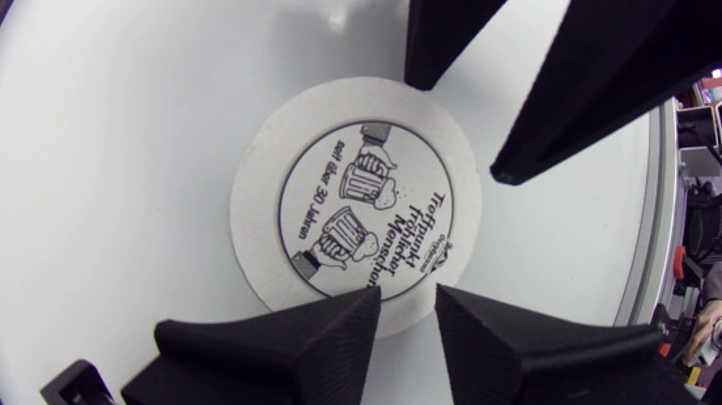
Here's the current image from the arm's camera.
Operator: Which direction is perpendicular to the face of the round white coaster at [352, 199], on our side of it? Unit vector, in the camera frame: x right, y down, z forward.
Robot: [0.29, -0.02, -0.96]
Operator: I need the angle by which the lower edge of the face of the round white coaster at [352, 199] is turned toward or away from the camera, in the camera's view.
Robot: Toward by 2 deg.
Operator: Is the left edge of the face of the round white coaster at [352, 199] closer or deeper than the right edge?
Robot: Closer.
